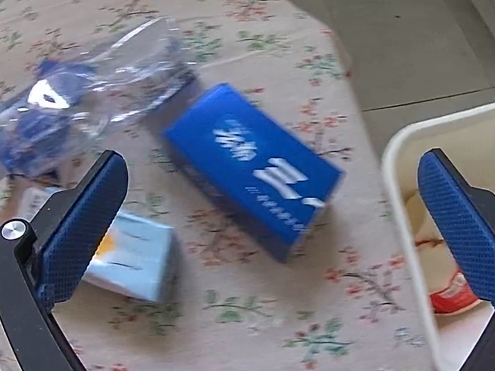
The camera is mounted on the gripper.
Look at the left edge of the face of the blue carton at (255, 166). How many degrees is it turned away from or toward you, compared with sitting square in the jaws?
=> 2° toward
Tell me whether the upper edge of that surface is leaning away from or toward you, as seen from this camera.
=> away
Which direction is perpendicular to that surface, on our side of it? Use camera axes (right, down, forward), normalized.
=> x=-0.01, y=-0.28, z=-0.96
